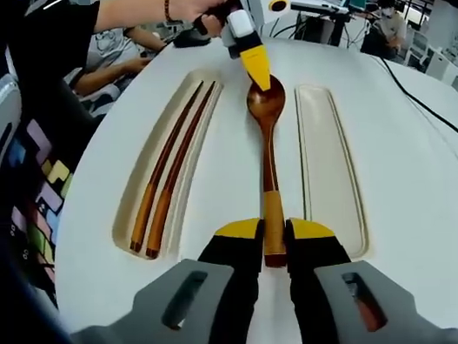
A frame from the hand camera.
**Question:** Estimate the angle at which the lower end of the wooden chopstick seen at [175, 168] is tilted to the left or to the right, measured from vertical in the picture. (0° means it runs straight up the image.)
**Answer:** To the left by 20°.

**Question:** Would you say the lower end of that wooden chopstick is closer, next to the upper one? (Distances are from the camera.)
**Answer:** Yes.

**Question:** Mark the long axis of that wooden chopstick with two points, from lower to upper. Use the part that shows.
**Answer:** [151, 257] and [215, 82]

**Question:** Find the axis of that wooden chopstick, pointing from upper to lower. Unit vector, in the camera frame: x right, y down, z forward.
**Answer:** (-0.17, 0.84, -0.51)

